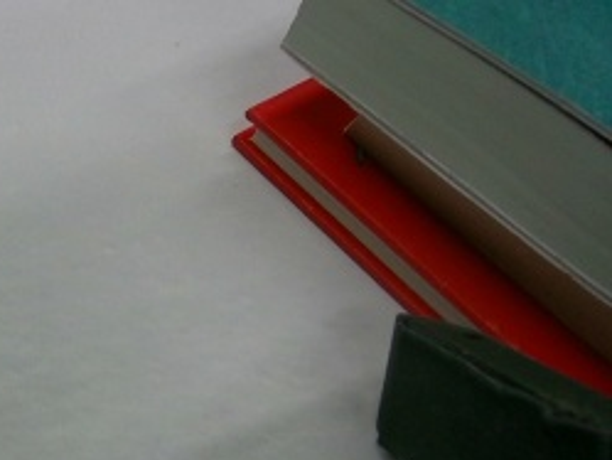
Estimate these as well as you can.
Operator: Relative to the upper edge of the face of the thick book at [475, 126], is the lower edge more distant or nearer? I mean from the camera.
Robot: more distant
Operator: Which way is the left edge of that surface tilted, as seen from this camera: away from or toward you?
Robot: away
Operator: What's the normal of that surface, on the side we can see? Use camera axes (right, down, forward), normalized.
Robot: (-0.61, 0.39, -0.69)
